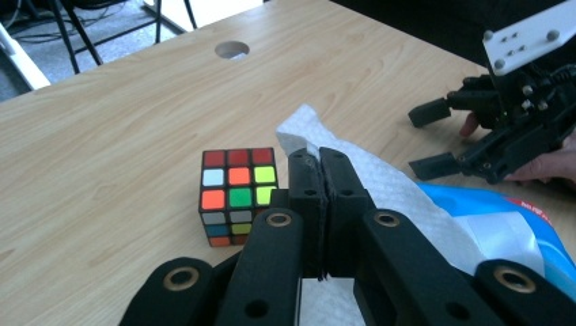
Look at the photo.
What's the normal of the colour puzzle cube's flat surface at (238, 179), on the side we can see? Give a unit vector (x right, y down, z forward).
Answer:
[0.05, -0.62, -0.78]
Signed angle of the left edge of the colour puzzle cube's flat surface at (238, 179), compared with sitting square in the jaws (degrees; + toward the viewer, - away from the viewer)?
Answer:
3
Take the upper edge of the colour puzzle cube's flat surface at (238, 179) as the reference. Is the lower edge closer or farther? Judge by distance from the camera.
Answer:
Closer
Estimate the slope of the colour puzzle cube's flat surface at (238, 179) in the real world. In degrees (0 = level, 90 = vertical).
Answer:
0 degrees
